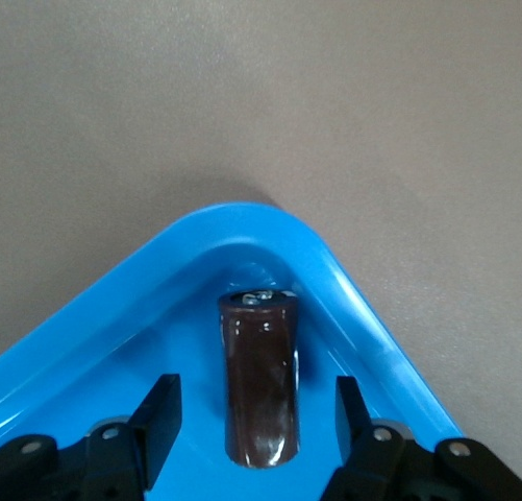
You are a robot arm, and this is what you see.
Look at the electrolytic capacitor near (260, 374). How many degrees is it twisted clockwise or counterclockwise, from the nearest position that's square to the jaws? 2 degrees counterclockwise
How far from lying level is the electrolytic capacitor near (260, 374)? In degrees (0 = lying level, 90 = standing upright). 1 degree
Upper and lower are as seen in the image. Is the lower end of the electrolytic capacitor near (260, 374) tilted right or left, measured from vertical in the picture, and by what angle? 4 degrees right
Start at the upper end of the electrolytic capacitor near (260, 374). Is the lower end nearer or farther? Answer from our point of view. farther
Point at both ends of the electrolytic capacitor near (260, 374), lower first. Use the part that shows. (267, 467) and (254, 290)
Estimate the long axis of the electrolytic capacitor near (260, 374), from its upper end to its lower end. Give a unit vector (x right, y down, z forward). [0.07, 0.99, 0.16]
